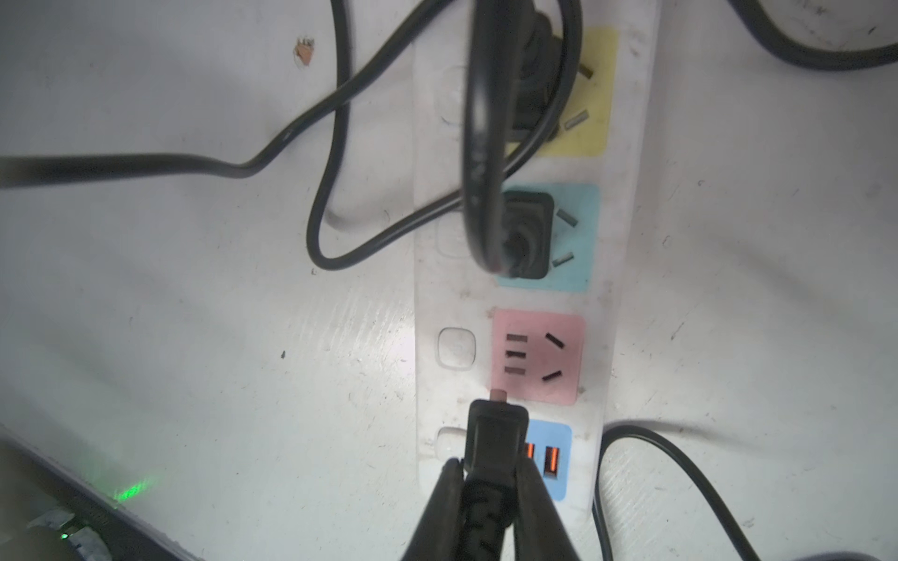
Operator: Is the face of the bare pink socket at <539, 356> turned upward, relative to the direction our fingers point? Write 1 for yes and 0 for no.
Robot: 1
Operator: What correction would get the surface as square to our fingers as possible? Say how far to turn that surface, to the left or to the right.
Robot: Turn it to the right by 13 degrees.
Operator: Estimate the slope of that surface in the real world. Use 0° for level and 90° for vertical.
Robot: 3 degrees.
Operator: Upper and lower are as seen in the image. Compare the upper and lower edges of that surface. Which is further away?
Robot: The lower edge.
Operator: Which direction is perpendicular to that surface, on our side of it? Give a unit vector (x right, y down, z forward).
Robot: (-0.26, 0.17, -0.95)
